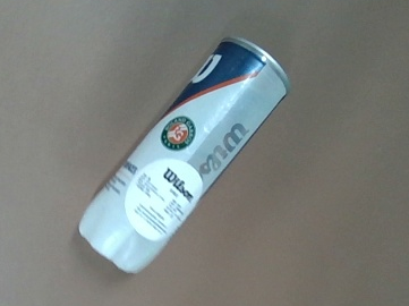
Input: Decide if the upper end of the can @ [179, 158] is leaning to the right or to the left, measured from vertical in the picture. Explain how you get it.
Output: Ends: upper [265, 51]; lower [102, 255]
Result: right
